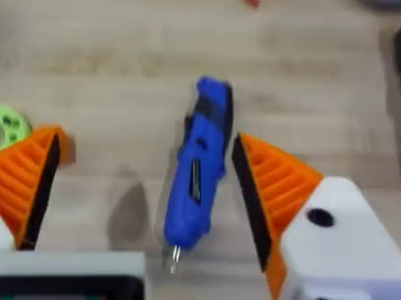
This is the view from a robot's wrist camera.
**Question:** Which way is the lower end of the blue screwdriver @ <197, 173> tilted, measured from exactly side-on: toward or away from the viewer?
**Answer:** toward

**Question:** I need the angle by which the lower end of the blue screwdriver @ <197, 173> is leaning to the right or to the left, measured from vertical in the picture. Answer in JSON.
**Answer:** {"direction": "left", "degrees": 14}

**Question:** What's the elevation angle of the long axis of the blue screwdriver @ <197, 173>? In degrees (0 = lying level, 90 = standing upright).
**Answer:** 1°

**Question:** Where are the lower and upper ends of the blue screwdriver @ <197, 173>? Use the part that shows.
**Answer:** <171, 272> and <221, 80>

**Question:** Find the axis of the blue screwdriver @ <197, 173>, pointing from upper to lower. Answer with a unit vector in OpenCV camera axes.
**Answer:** (-0.24, 0.91, -0.33)

